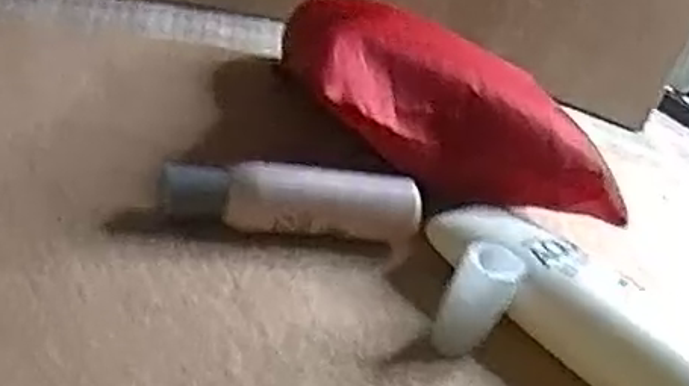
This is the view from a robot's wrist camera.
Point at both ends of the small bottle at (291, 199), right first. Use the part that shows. (423, 214) and (159, 192)
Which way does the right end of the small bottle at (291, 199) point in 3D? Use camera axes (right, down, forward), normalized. (0.94, 0.12, 0.30)
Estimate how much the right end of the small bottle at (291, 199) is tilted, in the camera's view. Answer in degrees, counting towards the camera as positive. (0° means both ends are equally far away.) -15
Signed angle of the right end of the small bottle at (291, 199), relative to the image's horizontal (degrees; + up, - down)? -5
